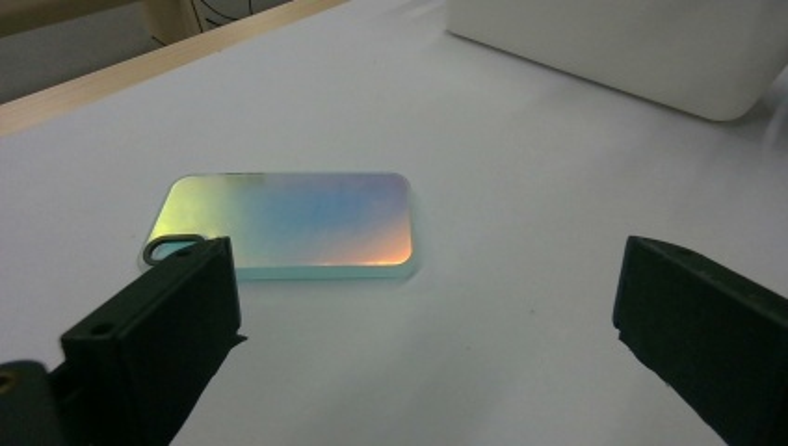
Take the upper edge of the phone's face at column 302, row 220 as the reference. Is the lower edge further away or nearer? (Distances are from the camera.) nearer
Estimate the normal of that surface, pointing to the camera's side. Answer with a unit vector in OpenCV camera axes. [0.03, -0.66, -0.75]
